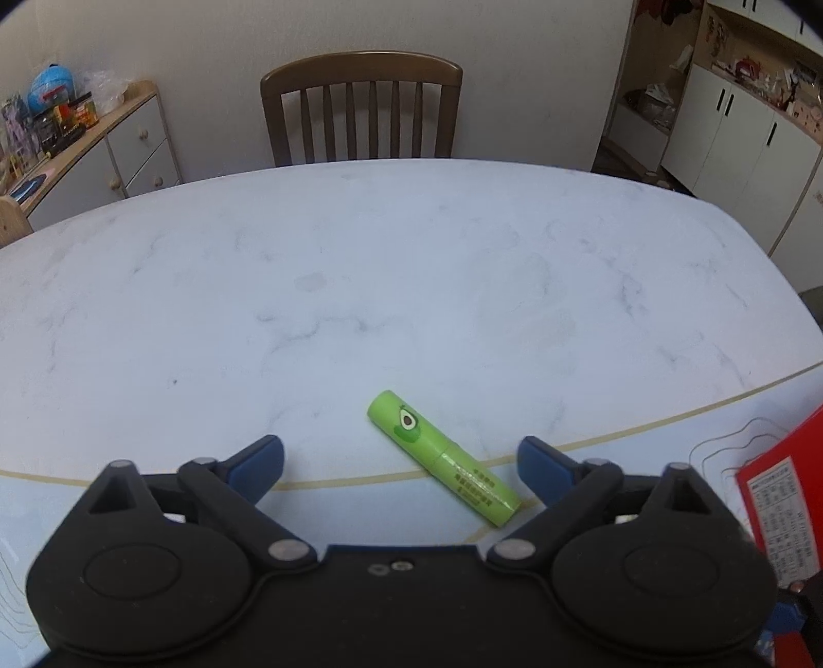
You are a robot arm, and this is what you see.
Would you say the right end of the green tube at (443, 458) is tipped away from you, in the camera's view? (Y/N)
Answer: N
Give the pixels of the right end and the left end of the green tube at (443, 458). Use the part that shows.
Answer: (511, 516) and (375, 398)
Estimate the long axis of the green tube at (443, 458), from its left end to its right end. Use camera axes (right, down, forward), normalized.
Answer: x=0.73, y=0.56, z=-0.40
